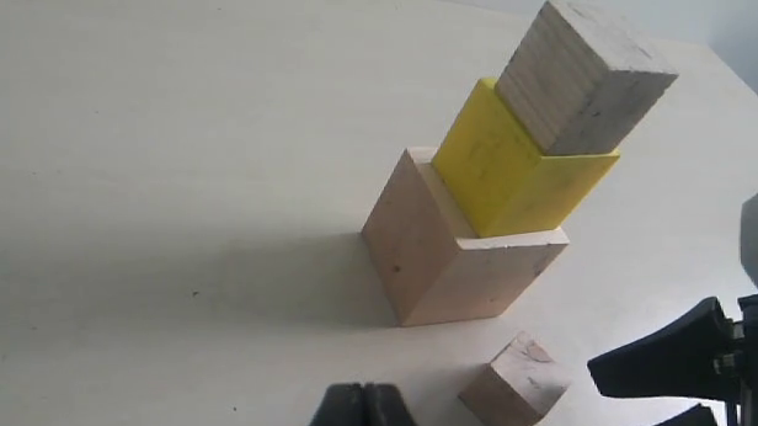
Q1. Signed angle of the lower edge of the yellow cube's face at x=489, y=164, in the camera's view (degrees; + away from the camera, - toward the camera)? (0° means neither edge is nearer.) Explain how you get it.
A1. Normal (right, down, forward): (-0.84, 0.07, -0.54)
Result: 1

